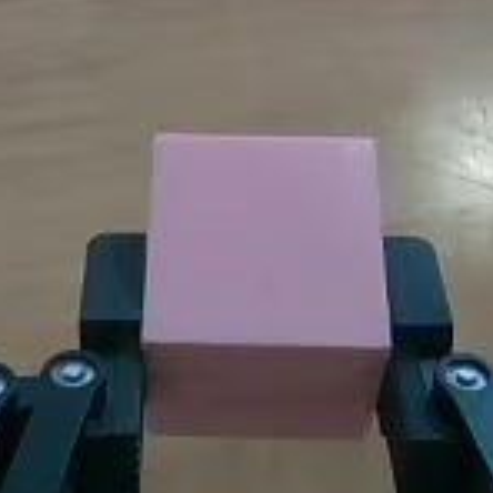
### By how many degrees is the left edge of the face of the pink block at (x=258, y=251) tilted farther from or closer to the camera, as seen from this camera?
closer to the camera by 2 degrees

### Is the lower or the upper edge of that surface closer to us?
the lower edge

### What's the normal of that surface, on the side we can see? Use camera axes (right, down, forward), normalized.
[0.02, -0.59, -0.81]

